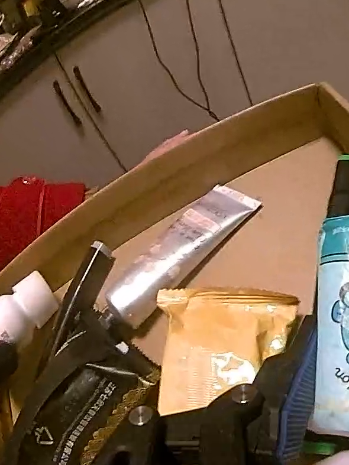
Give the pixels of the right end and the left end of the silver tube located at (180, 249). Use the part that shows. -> (249, 186) and (116, 315)
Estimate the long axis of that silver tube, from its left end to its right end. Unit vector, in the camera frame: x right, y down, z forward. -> (0.72, -0.62, 0.32)
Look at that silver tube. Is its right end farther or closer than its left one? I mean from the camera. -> Farther
